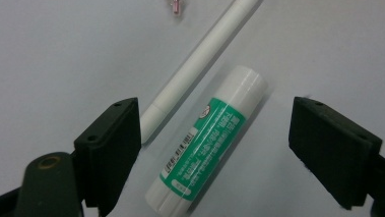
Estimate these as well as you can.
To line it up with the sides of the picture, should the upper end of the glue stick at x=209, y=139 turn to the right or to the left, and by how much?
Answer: turn it 32° left
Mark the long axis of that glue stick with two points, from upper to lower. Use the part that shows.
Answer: x=253, y=70 and x=161, y=215
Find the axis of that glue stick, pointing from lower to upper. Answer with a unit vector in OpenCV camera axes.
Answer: (0.55, -0.83, 0.08)
